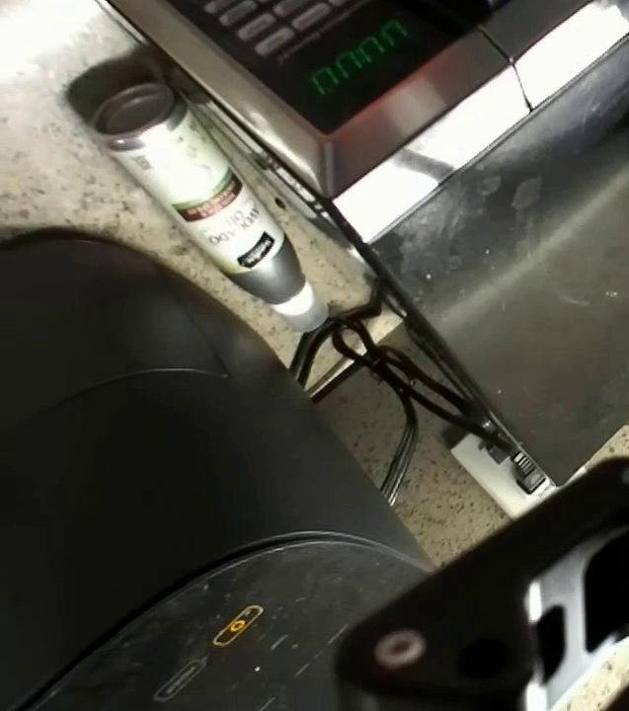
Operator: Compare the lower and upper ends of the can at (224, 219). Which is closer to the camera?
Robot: the upper end
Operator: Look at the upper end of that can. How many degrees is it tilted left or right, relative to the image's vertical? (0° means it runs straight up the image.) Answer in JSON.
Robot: {"direction": "left", "degrees": 40}
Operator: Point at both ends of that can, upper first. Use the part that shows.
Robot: (119, 92) and (314, 327)
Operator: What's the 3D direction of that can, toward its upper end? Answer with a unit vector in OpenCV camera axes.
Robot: x=-0.41, y=-0.51, z=-0.75
